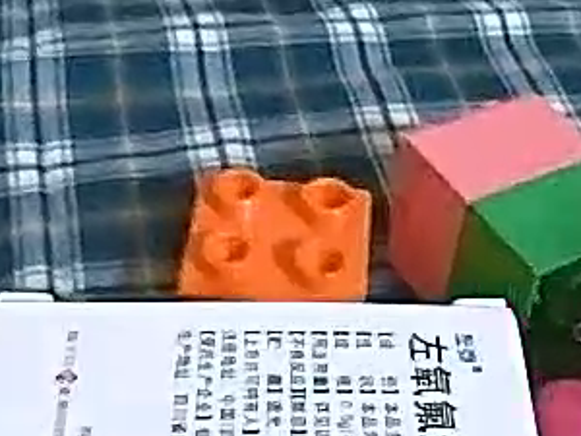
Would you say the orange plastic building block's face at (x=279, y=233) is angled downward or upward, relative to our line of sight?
upward
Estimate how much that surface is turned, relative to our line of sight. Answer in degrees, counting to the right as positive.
6
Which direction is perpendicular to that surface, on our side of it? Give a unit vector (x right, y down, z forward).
x=0.09, y=-0.68, z=-0.73
